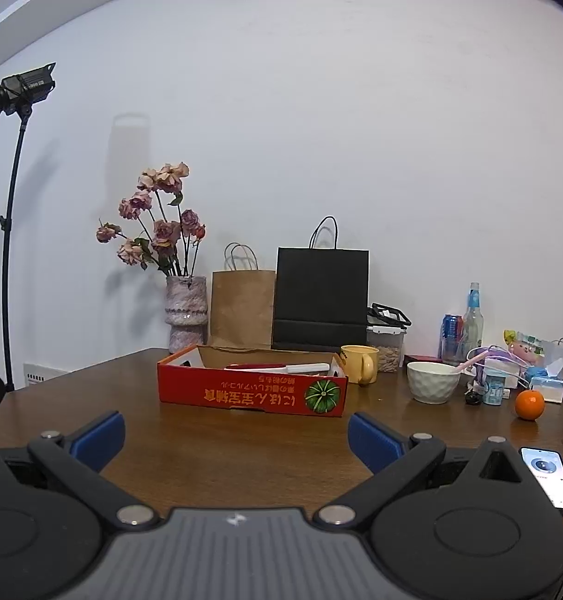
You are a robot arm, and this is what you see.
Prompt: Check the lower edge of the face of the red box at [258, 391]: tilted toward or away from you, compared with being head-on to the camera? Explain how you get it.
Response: Normal (right, down, forward): [-0.06, 0.08, -1.00]
Result: Away from me

